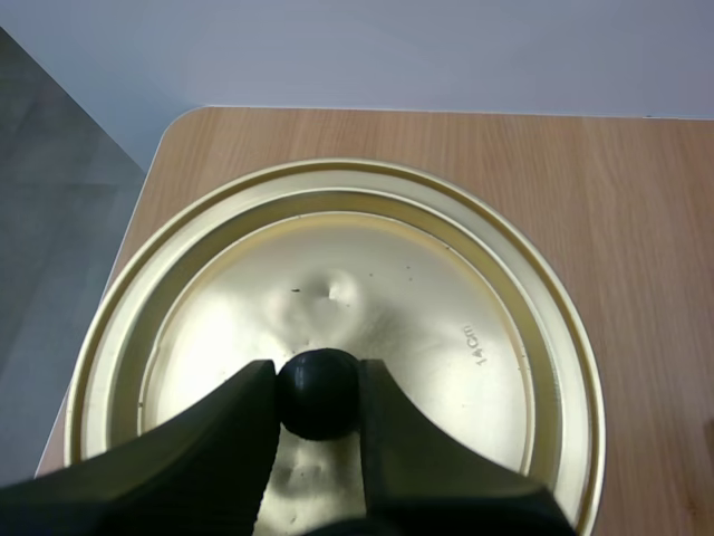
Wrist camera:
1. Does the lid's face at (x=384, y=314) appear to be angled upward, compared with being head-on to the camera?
yes
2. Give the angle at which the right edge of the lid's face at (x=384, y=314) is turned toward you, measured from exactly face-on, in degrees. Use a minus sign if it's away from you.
1
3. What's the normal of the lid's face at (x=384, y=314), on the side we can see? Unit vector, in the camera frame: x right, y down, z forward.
(-0.08, -0.28, -0.96)
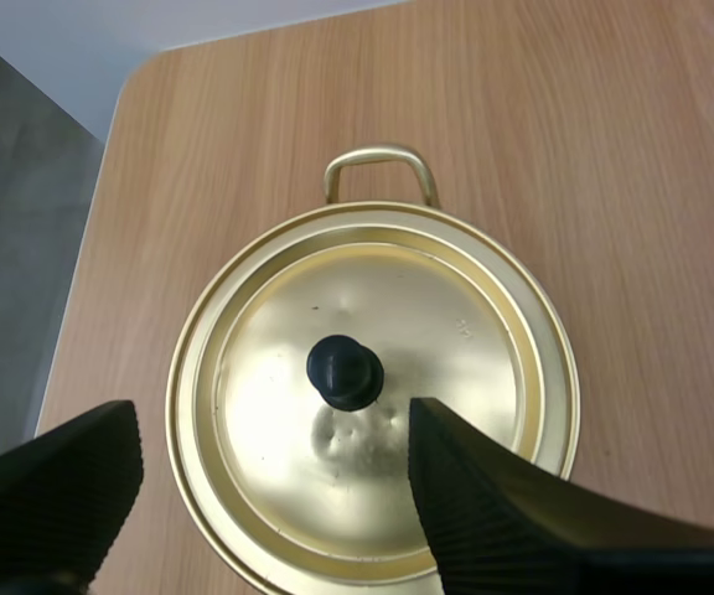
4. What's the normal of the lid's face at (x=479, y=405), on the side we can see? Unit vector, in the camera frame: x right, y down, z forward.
(-0.22, -0.26, -0.94)
